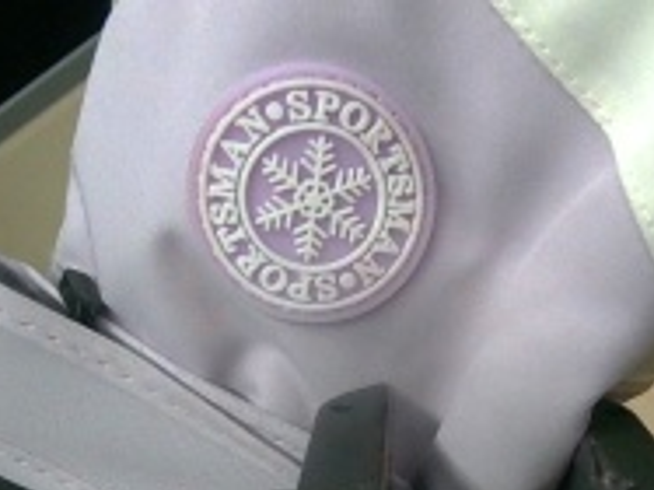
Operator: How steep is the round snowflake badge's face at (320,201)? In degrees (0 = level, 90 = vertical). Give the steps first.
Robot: Normal (right, down, forward): x=-0.19, y=0.14, z=-0.97
Up: x=-0.34, y=-0.68, z=-0.65
Result: 53 degrees.
